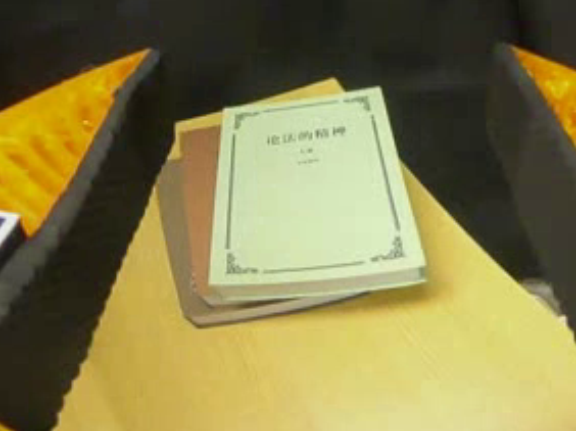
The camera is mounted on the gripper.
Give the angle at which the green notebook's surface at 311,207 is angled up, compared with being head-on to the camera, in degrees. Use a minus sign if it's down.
29
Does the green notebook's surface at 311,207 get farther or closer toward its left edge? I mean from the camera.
farther
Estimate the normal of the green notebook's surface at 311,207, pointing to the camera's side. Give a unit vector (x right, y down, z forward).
x=-0.25, y=-0.46, z=-0.85
